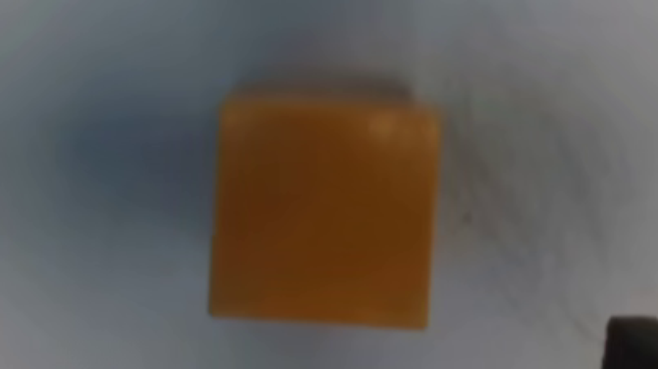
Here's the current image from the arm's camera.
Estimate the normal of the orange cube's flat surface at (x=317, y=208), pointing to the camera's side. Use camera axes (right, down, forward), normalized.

(-0.02, 0.13, -0.99)

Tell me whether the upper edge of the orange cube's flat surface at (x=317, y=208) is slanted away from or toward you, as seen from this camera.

toward

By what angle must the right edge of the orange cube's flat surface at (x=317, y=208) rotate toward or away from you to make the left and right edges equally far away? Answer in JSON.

{"turn": "away", "degrees": 2}

